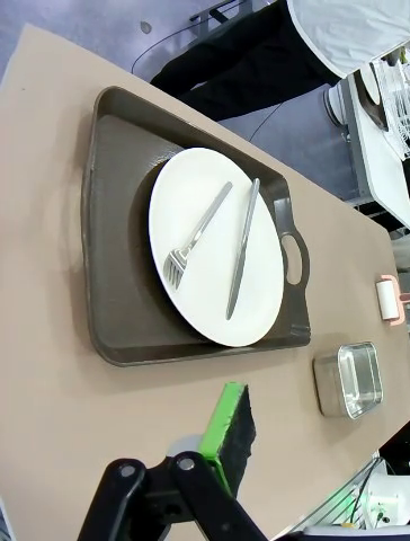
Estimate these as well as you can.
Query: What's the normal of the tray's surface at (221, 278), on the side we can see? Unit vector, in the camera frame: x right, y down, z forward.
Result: [0.68, -0.22, -0.70]
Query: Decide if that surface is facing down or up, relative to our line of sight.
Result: Up.
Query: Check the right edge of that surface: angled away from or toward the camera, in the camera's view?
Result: Away from the camera.
